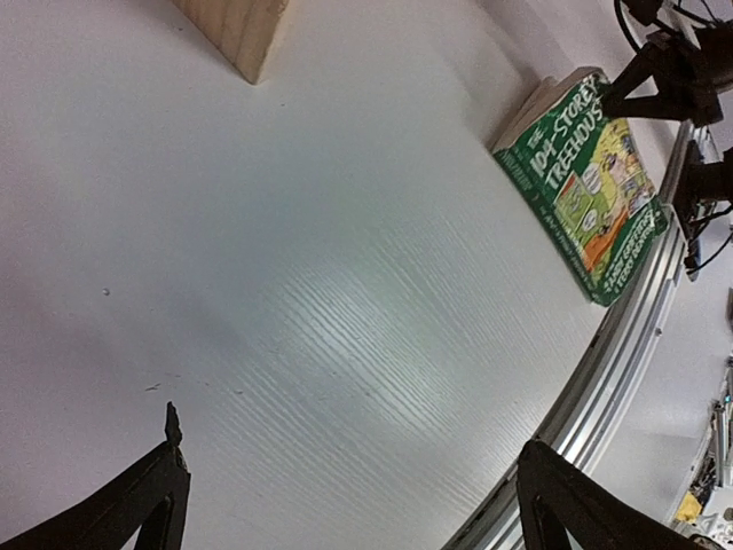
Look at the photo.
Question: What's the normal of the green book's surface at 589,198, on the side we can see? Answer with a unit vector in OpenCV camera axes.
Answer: x=0.26, y=0.20, z=-0.94

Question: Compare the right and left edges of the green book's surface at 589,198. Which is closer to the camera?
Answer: Left.

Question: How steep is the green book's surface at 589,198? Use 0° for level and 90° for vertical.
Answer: 14°.

